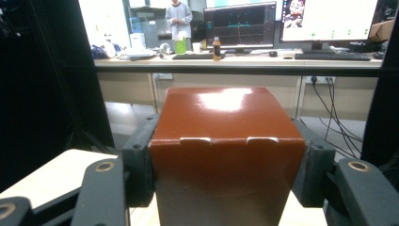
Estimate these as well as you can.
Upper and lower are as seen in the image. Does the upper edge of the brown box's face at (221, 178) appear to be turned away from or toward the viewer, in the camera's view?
toward
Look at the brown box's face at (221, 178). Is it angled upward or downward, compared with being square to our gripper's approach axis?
down
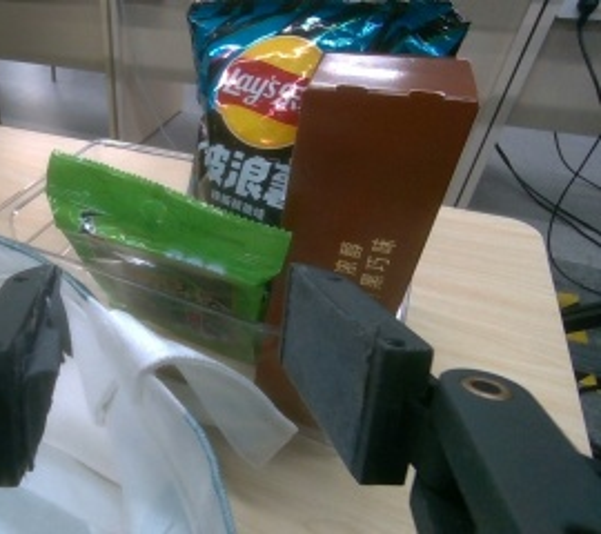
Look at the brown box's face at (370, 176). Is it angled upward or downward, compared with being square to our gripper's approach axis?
down
